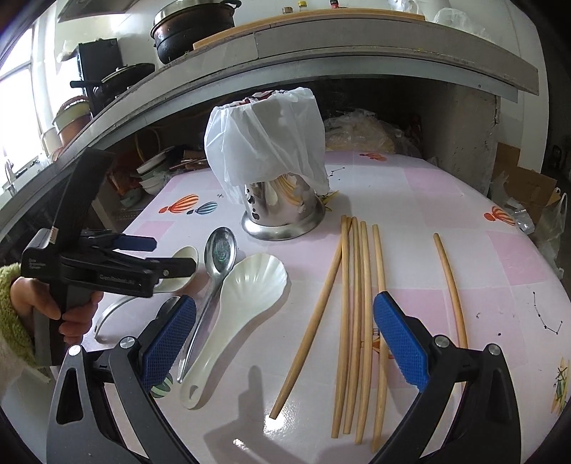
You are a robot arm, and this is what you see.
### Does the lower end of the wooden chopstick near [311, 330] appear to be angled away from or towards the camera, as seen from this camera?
towards

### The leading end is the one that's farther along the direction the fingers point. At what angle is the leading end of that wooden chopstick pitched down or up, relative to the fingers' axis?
up by 28 degrees

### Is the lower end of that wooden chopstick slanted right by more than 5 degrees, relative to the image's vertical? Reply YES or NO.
NO

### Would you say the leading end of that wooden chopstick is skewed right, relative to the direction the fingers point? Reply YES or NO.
YES

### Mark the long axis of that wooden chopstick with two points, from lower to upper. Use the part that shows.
[272, 418] and [343, 237]

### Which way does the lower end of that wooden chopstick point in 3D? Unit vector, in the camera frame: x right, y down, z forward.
[-0.38, 0.62, -0.69]

